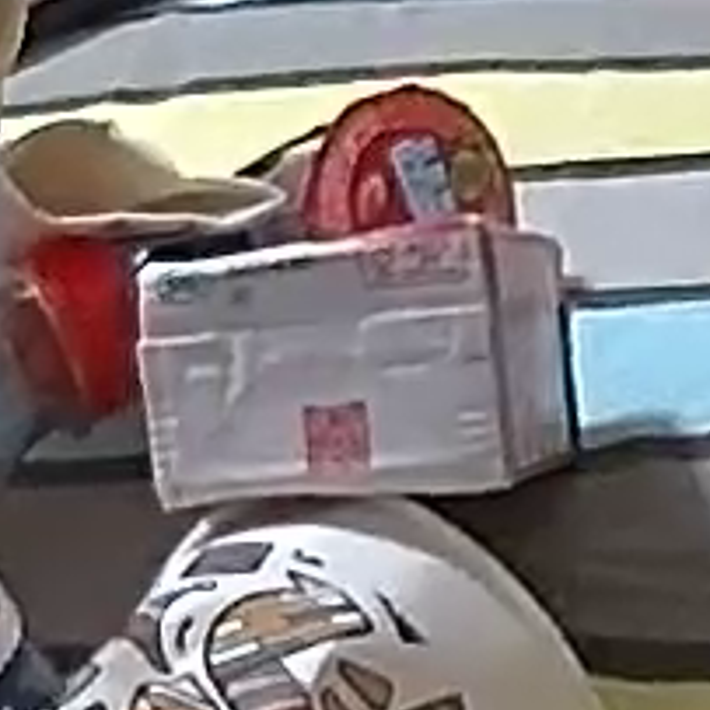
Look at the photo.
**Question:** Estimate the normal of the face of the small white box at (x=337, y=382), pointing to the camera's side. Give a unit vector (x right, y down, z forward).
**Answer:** [-0.23, -0.02, -0.97]

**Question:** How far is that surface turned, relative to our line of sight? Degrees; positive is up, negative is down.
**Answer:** 0

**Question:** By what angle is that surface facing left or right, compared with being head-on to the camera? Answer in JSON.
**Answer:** {"direction": "left", "degrees": 14}

